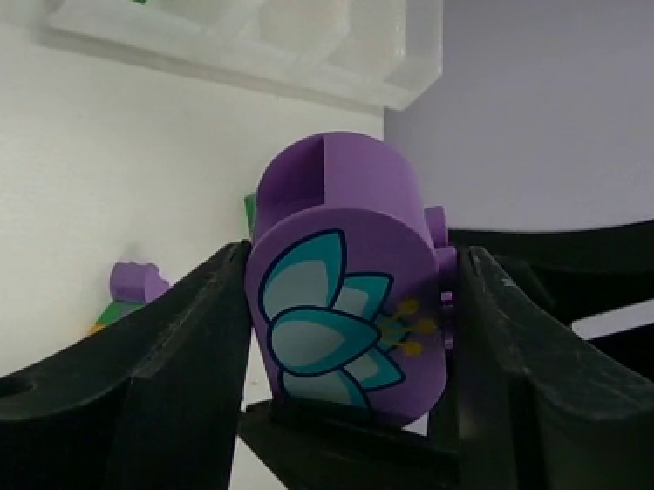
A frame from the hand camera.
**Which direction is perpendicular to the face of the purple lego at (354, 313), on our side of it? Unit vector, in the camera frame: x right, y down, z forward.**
[-0.03, 0.51, -0.86]

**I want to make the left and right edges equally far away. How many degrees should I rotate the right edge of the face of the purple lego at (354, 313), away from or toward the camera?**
0°

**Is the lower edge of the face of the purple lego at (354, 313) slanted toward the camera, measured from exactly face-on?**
no

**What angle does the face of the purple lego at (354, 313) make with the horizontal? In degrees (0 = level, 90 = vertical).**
65°

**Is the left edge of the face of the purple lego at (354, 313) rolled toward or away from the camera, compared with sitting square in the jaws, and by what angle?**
toward by 2°

